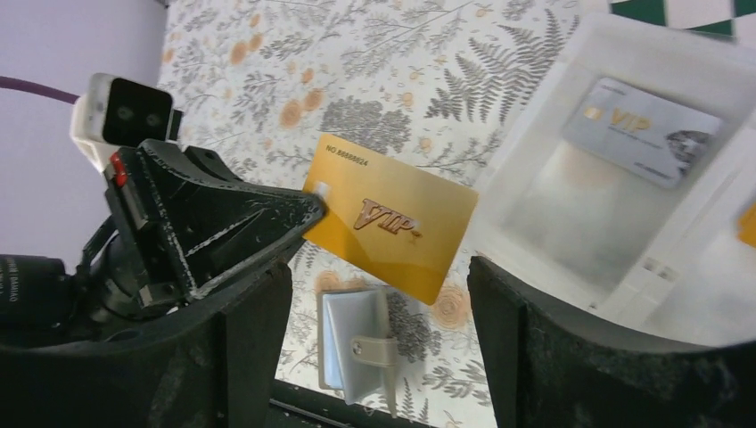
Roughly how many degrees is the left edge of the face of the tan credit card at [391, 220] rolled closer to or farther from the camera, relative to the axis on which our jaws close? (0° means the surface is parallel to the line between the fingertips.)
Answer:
farther by 28 degrees
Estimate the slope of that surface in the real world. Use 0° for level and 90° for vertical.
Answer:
9 degrees
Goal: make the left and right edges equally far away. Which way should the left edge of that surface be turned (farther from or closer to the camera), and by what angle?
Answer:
turn it closer to the camera by 27 degrees
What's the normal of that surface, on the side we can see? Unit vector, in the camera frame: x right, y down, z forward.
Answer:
x=-0.48, y=-0.02, z=-0.87
